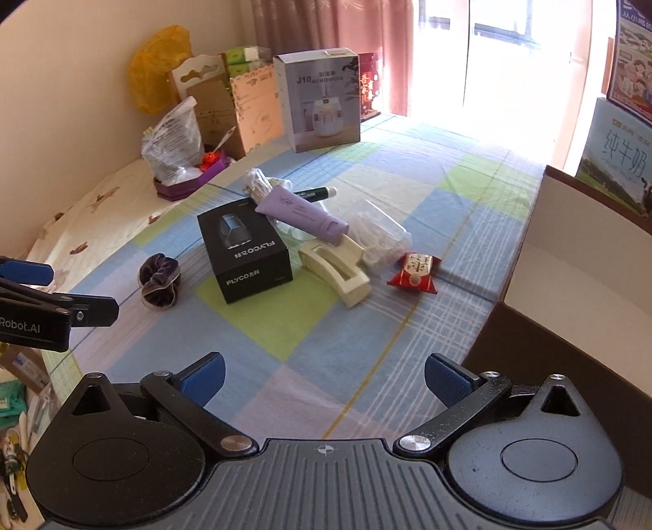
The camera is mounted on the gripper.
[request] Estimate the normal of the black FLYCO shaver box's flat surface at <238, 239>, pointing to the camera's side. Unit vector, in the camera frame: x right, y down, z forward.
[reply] [-0.04, -0.72, -0.70]
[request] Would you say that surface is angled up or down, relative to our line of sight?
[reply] up
